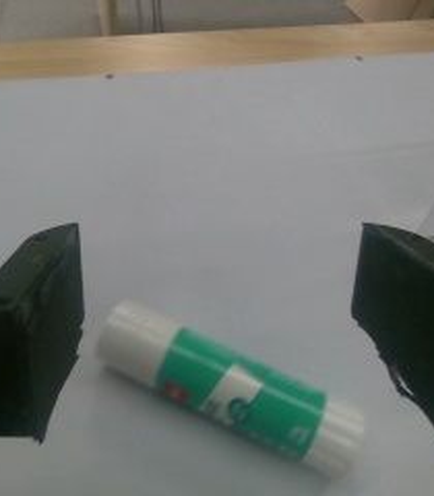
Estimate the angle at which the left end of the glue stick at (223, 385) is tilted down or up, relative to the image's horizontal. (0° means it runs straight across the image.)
Up by 26 degrees.

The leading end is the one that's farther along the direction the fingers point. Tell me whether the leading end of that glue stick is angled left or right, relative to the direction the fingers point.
Left.

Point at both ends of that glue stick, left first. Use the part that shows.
(103, 327) and (358, 450)

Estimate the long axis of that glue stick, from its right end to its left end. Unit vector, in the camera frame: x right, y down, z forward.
[-0.91, -0.37, 0.16]

